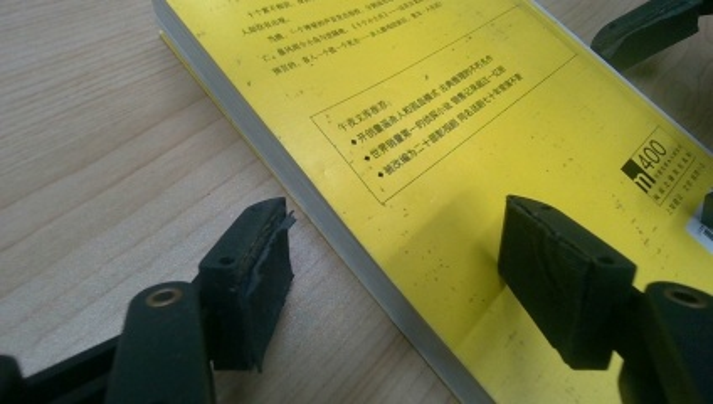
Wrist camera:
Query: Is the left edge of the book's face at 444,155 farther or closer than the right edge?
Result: closer
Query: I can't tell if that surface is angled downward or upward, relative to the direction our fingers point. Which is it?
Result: upward
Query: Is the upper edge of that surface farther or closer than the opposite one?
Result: farther
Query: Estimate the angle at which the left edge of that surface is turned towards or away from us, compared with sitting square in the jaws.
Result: towards us by 15°
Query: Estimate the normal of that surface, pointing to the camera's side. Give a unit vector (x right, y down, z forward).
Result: x=0.26, y=-0.39, z=-0.88
